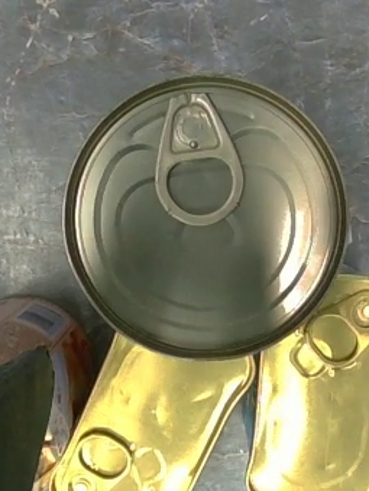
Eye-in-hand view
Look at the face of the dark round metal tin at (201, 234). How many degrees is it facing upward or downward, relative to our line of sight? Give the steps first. Normal (right, down, forward): x=-0.04, y=0.12, z=-0.99
Result: 6° down
